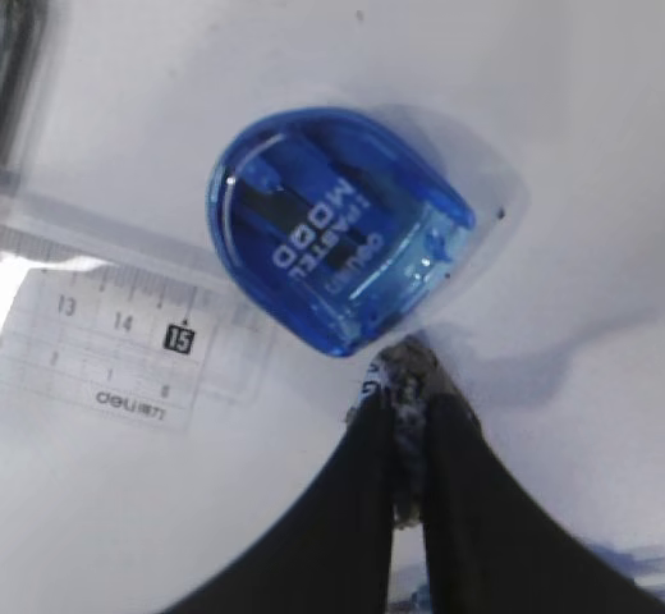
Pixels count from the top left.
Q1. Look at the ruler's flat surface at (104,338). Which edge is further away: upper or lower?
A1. the lower edge

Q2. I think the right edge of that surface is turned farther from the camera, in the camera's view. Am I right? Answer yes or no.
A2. no

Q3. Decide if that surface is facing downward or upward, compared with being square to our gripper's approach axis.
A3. upward

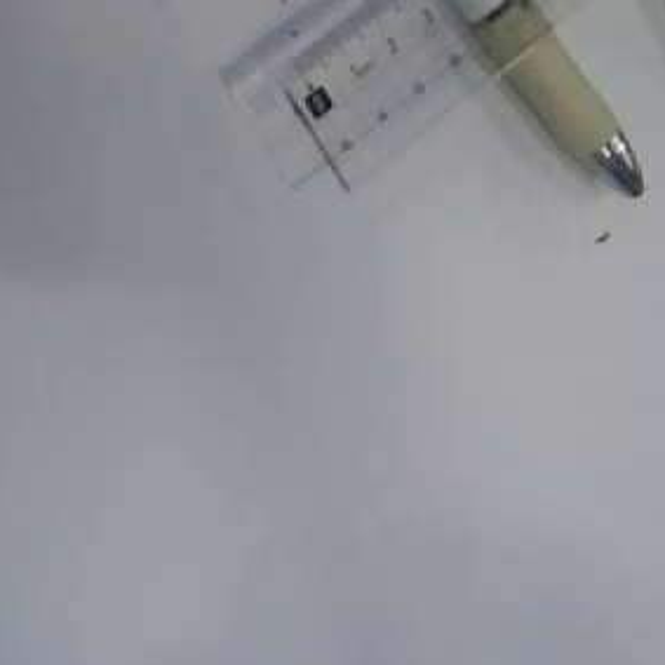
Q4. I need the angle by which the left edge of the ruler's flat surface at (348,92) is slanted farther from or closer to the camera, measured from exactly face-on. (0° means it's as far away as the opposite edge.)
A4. 30 degrees closer to the camera

